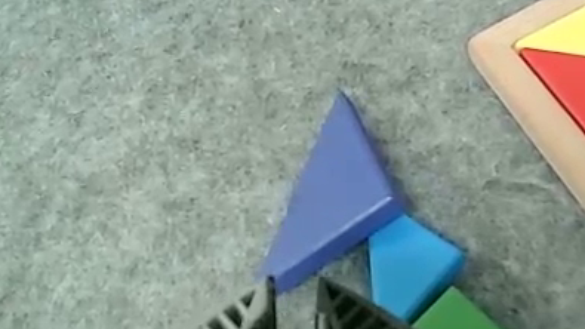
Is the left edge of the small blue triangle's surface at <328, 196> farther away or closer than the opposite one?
farther away
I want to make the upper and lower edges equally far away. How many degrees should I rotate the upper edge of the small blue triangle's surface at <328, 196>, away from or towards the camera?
turn it 31° towards the camera
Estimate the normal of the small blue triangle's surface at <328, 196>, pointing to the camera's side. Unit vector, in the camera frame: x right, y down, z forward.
x=-0.38, y=-0.52, z=-0.77
